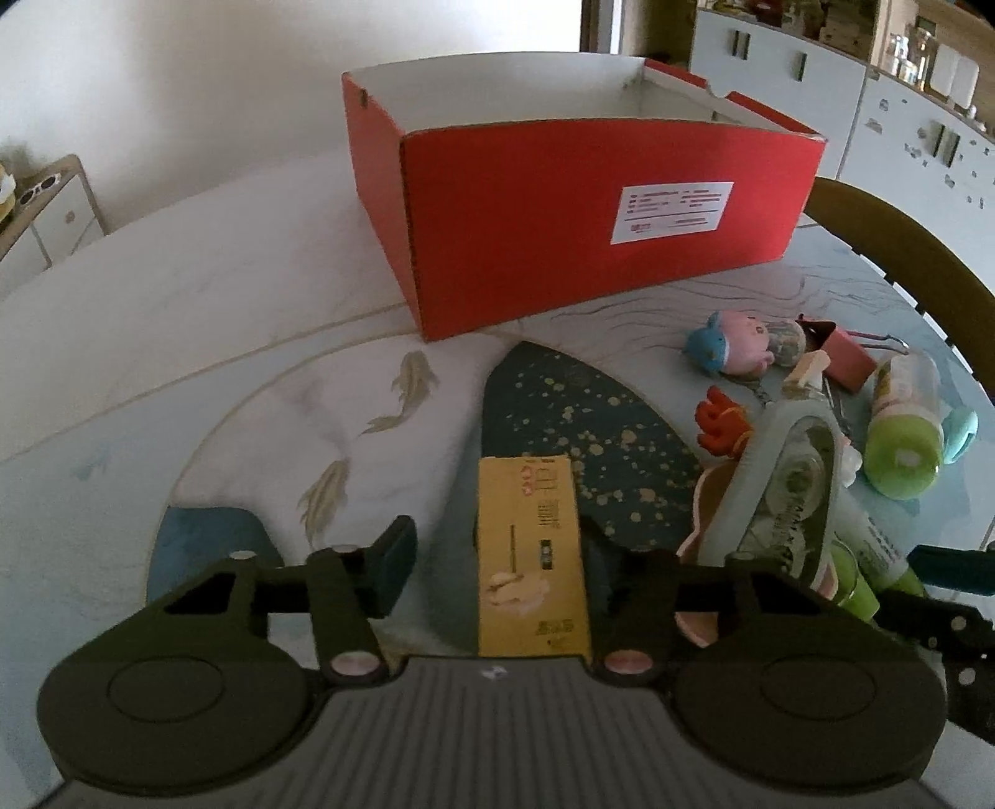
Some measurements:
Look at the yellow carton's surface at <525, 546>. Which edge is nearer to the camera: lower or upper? The lower edge.
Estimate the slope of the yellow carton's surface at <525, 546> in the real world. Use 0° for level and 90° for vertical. 5°.
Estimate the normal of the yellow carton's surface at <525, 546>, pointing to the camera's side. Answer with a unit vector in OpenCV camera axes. (-0.09, -0.65, -0.75)
